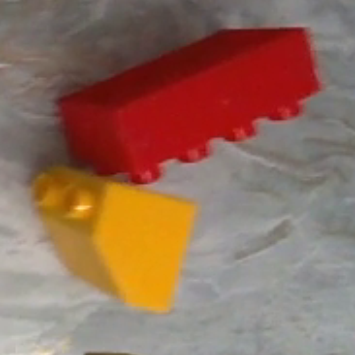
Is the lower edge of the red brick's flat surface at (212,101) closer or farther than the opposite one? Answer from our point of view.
Farther
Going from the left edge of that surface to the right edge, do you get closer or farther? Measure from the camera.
Farther
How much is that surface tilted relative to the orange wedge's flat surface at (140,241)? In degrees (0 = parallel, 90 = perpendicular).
2°
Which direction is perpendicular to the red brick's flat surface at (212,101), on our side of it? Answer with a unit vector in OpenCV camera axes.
(0.61, 0.20, -0.77)
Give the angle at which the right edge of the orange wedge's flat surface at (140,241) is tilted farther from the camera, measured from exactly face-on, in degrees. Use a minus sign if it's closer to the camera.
34
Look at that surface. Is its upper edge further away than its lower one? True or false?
False
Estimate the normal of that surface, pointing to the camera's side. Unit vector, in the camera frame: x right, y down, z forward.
(0.59, 0.17, -0.79)
